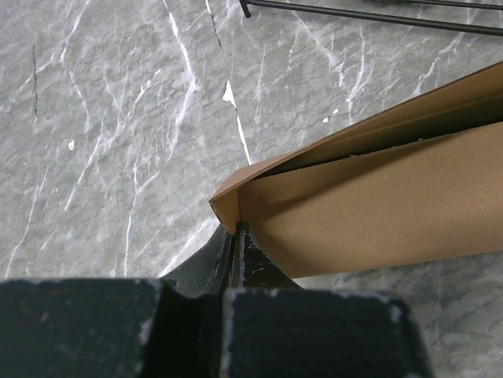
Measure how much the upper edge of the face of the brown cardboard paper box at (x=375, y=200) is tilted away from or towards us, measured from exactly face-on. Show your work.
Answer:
Normal (right, down, forward): (-0.24, -0.07, -0.97)
Result: 2 degrees away
